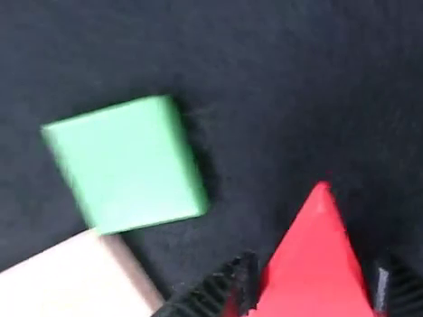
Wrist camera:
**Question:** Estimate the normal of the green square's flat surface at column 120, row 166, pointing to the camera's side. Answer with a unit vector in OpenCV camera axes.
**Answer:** x=-0.27, y=0.28, z=-0.92

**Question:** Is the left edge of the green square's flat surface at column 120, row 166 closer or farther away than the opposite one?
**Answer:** farther away

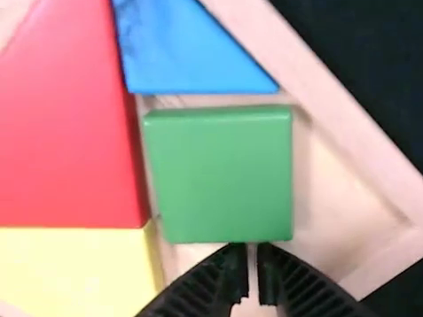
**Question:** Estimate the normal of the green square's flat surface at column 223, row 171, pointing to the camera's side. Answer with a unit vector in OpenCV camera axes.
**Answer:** x=-0.16, y=0.40, z=-0.90

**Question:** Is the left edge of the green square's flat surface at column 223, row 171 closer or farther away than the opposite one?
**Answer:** farther away

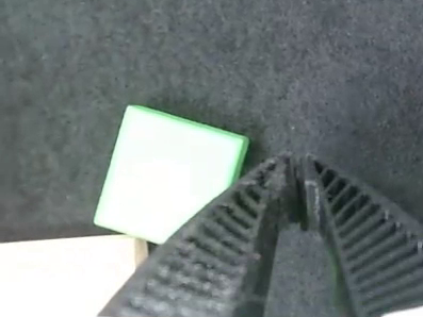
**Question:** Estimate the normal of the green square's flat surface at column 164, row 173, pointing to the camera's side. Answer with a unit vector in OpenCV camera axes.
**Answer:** x=-0.32, y=0.08, z=-0.94

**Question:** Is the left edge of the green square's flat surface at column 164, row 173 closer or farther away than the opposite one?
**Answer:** farther away

